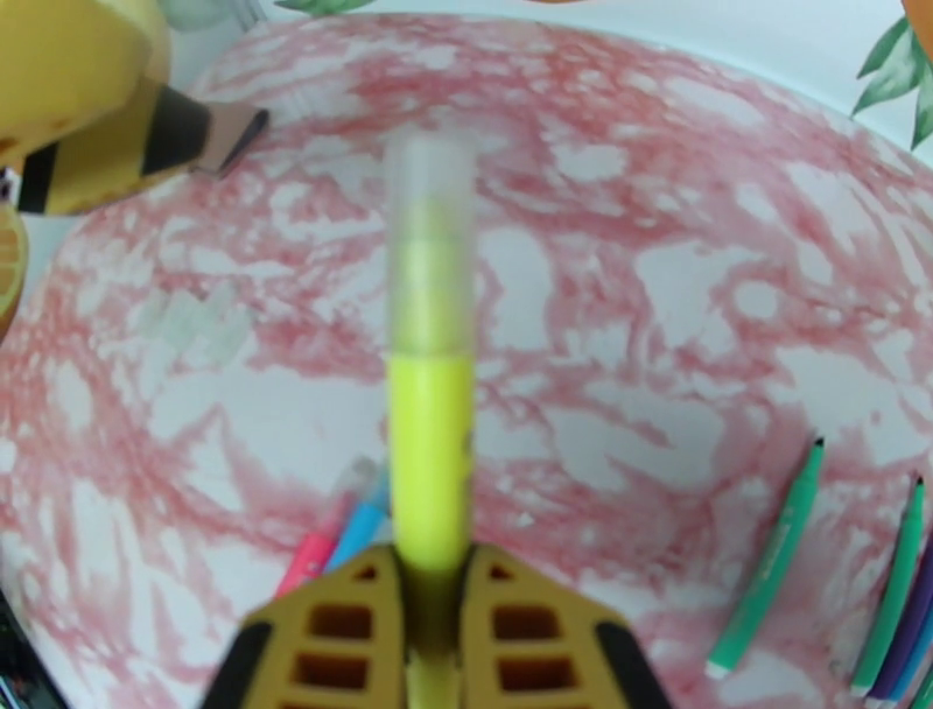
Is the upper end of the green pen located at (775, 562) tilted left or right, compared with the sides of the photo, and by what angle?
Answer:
Right by 24°.
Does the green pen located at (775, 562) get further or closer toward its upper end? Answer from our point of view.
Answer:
Further.
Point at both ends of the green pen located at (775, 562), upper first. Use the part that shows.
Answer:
(820, 437) and (713, 678)
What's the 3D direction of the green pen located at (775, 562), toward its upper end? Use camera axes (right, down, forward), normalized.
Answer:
(0.52, -0.81, 0.27)
